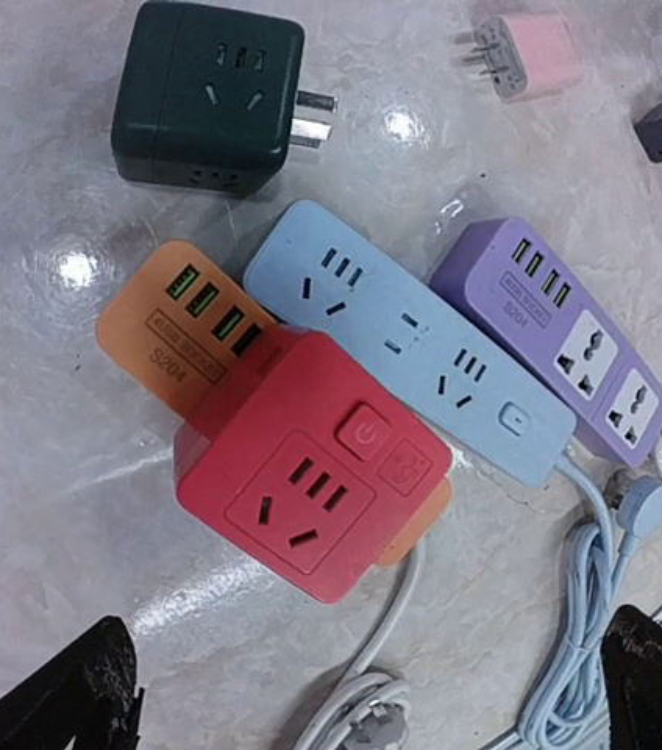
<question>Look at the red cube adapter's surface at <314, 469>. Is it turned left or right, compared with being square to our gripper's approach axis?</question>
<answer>Right</answer>
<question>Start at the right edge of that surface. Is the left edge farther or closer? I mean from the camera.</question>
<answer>Closer</answer>
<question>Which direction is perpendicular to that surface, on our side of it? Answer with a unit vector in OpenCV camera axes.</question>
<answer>(0.28, 0.12, -0.95)</answer>
